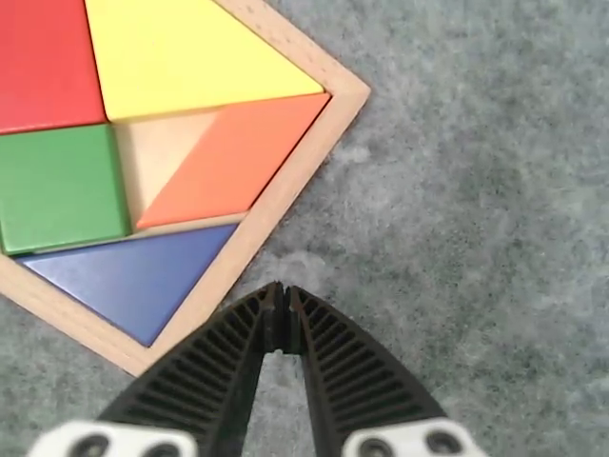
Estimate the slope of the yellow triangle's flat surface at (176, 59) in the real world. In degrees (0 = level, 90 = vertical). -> 1 deg
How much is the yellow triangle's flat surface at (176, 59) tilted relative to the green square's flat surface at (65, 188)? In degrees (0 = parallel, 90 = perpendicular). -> 1 deg
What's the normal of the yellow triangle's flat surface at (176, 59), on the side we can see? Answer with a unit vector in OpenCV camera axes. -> (0.14, 0.02, -0.99)
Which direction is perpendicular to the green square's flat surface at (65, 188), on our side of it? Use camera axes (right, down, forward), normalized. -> (0.13, 0.01, -0.99)
